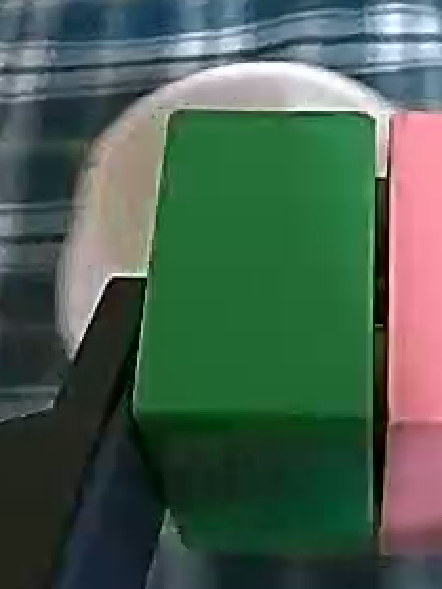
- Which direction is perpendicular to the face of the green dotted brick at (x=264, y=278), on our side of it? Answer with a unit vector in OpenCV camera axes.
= [-0.16, -0.52, -0.84]
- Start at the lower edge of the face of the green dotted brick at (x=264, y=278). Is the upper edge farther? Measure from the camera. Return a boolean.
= True
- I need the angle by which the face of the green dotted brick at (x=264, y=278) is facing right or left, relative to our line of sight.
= 9° left.
